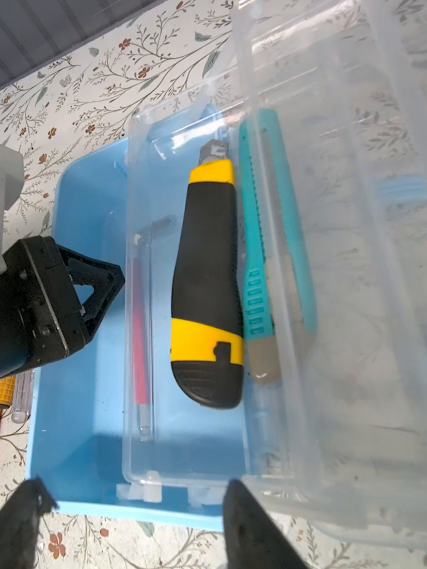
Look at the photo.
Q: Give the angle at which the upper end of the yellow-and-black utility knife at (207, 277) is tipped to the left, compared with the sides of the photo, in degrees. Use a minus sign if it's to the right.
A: -1
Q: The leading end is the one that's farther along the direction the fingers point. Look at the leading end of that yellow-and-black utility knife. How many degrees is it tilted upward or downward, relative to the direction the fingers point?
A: up by 41°
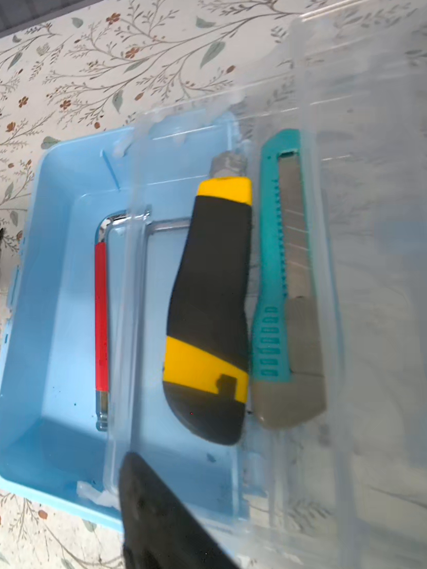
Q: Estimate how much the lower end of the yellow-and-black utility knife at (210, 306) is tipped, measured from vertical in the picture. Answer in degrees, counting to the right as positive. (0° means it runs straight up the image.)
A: -7
